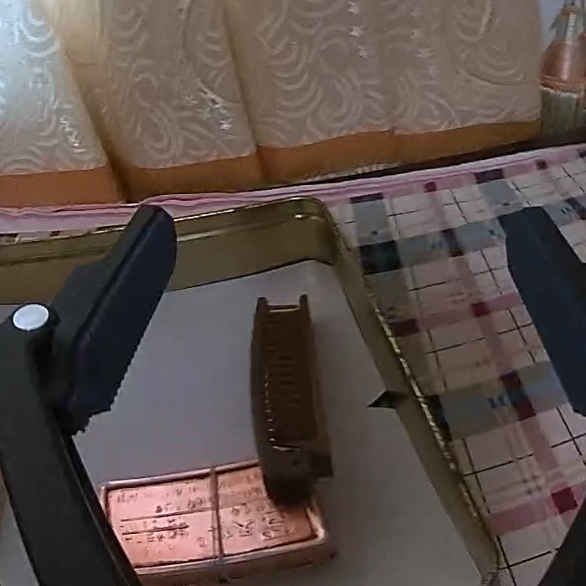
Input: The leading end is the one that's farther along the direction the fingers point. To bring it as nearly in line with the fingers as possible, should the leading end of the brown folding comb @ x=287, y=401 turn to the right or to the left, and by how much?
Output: Turn it right by 7 deg.
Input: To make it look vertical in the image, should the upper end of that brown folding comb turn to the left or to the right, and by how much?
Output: Turn it right by 3 deg.
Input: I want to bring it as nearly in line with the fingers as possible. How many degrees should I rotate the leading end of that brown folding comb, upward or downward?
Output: Turn it up by 2 deg.
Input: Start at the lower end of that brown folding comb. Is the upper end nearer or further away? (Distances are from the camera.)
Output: Further away.
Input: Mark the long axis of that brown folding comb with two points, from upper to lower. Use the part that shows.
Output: x=282, y=295 and x=294, y=505
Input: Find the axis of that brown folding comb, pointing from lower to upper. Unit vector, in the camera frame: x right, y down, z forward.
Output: (-0.04, -0.60, 0.80)
